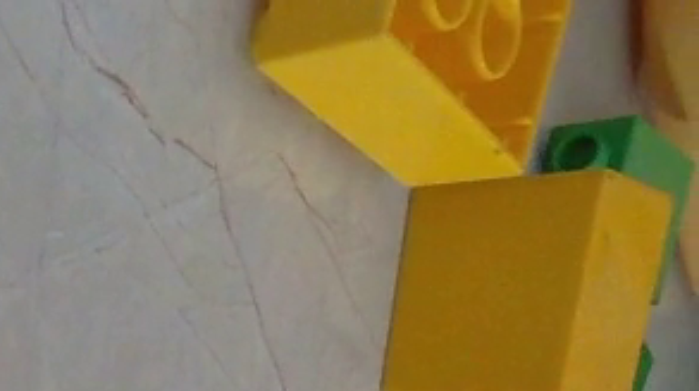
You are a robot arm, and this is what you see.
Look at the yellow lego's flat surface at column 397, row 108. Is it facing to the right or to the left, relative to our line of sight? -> Left
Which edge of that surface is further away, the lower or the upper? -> Lower
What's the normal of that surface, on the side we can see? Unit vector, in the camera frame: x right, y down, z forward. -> x=-0.14, y=0.92, z=-0.36
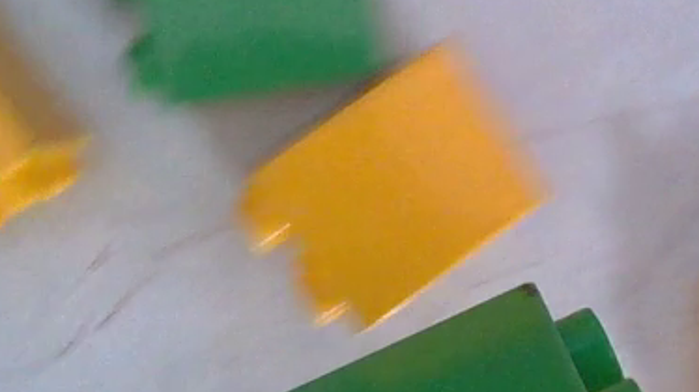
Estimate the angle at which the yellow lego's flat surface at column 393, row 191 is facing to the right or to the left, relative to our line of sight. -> Right by 8 degrees
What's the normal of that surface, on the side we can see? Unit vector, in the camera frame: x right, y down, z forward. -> x=0.08, y=0.12, z=-0.99
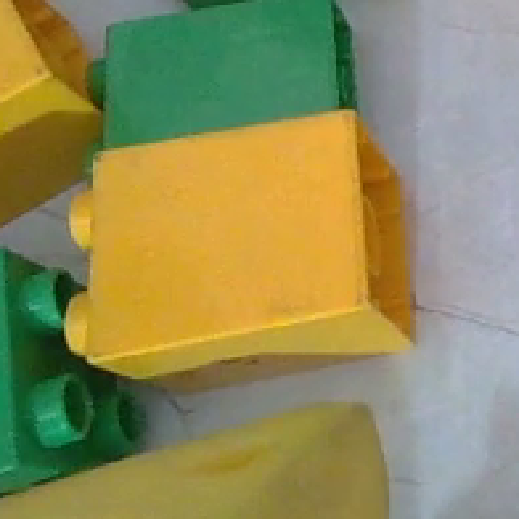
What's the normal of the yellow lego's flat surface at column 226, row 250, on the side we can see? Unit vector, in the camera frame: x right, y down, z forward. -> x=-0.32, y=-0.27, z=-0.91
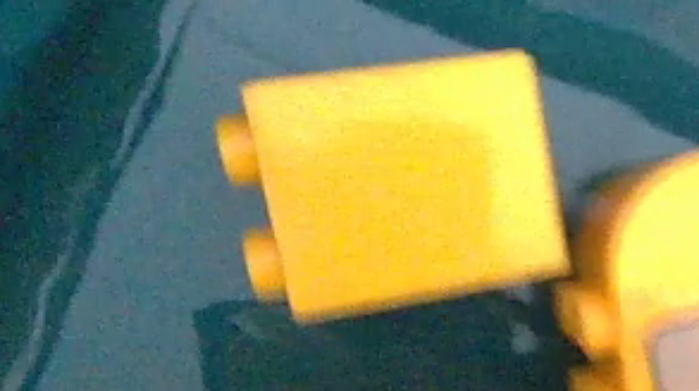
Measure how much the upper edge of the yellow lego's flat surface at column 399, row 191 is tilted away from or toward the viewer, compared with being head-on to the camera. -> Away by 3 degrees
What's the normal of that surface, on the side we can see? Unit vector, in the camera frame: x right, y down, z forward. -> x=-0.04, y=-0.04, z=-1.00
